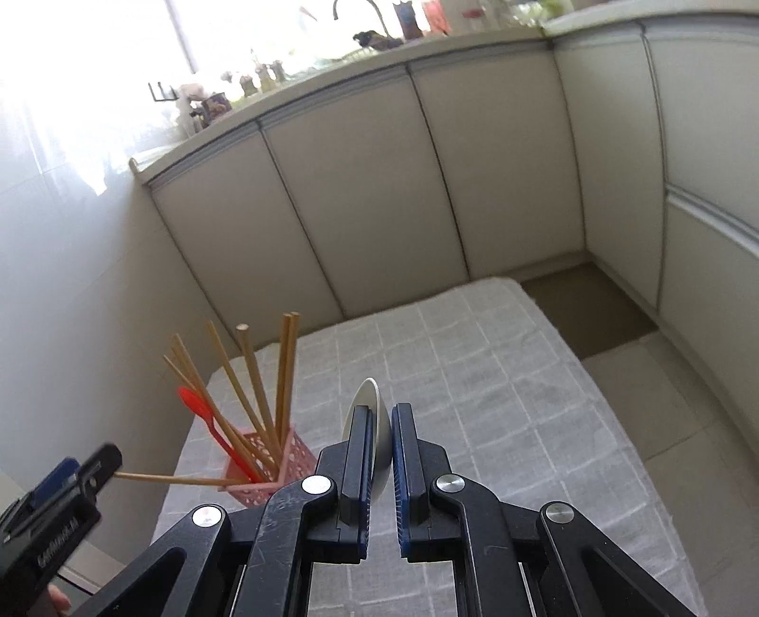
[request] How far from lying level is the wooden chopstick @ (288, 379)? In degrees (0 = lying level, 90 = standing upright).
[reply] 51°.
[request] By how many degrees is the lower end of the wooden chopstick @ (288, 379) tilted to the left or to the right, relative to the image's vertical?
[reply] Left by 5°.
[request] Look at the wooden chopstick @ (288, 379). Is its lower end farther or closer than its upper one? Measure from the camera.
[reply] Farther.
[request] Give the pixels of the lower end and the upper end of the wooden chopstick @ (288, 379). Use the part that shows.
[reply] (284, 446) and (295, 312)
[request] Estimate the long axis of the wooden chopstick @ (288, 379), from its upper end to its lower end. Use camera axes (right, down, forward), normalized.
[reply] (-0.14, 0.99, 0.08)
